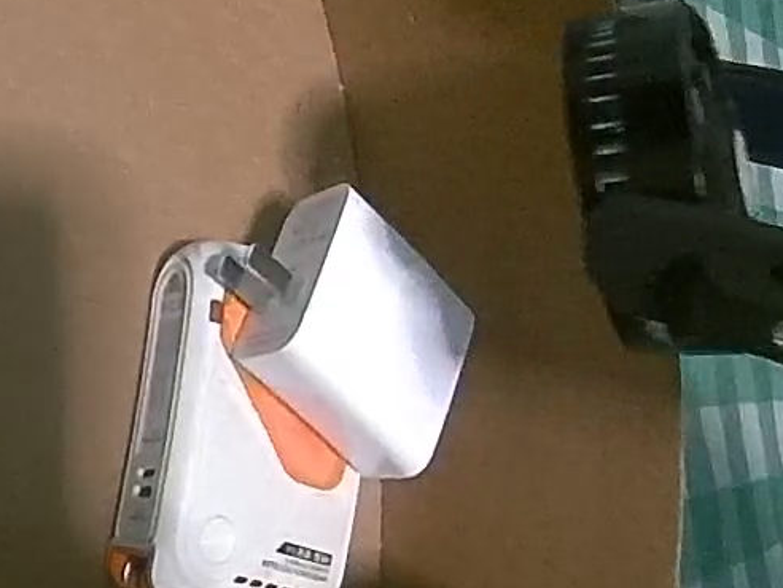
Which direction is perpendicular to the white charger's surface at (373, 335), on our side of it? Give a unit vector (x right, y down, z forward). [0.69, -0.14, -0.71]
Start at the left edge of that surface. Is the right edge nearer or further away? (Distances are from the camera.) further away
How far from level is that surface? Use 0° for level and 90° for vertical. 0 degrees
